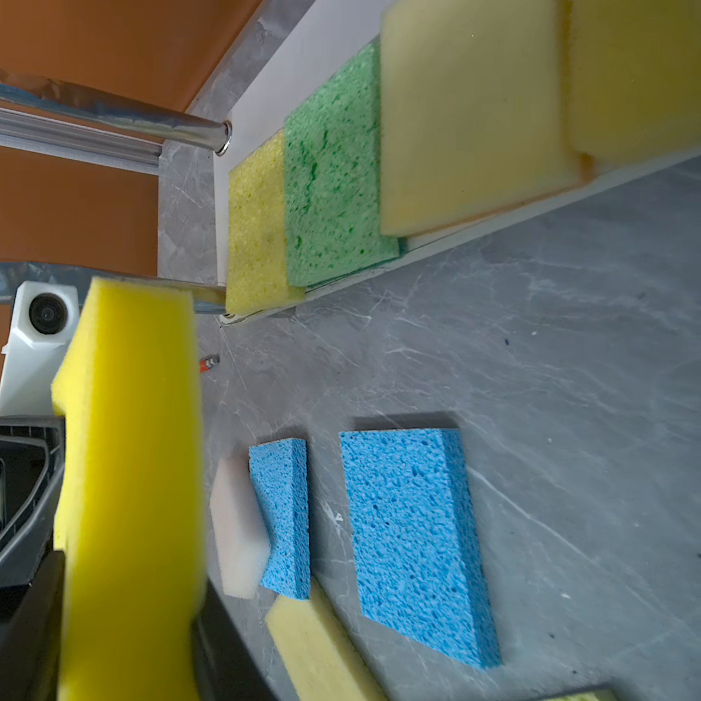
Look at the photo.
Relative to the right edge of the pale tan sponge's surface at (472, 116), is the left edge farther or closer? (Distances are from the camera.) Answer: farther
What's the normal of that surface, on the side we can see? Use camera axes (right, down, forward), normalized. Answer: (-0.68, -0.03, -0.73)
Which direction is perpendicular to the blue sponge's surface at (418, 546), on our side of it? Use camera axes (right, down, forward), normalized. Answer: (-0.69, -0.04, -0.72)
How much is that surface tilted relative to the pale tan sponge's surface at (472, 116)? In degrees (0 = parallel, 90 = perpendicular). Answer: 1°
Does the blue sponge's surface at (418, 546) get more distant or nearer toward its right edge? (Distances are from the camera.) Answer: nearer
